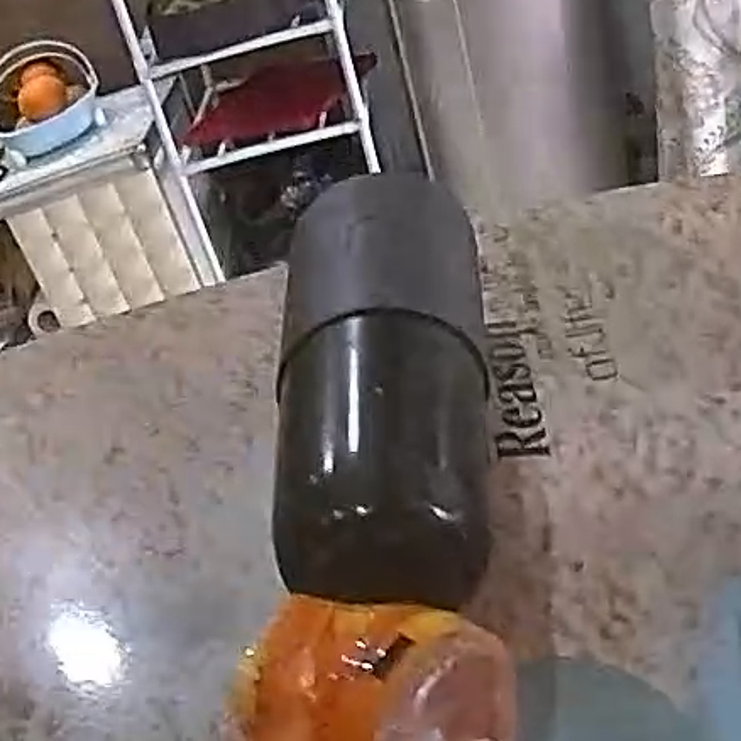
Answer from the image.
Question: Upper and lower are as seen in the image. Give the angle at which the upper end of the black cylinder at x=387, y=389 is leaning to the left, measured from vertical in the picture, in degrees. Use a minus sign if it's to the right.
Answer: -1

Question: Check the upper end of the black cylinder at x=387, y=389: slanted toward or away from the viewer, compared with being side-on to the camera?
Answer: Away from the viewer

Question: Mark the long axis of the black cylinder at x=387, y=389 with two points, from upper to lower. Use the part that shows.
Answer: x=392, y=173 and x=387, y=606

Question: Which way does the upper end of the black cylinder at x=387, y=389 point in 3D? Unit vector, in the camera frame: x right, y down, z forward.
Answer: [0.02, -0.72, 0.70]

